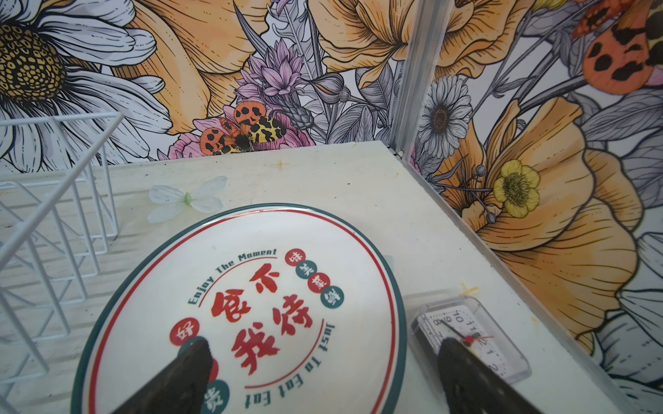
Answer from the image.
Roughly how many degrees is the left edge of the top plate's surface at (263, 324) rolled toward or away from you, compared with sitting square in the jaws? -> 1 deg toward me
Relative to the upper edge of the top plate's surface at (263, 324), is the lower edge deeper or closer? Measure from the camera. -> closer
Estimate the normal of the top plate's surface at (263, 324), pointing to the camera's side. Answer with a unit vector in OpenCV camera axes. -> (0.03, -0.77, -0.64)
